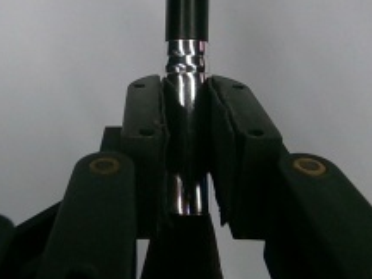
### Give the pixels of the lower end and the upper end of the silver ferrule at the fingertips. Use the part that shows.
<188, 214> and <184, 40>

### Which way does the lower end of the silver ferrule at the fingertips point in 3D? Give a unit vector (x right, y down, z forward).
x=0.01, y=0.98, z=0.19

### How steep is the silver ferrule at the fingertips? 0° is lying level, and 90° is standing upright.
7°.

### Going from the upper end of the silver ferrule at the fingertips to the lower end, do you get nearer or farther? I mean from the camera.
Farther.

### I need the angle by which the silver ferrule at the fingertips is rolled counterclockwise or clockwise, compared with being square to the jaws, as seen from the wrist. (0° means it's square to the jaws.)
2° counterclockwise.

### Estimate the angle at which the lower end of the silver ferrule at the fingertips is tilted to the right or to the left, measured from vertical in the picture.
1° to the right.

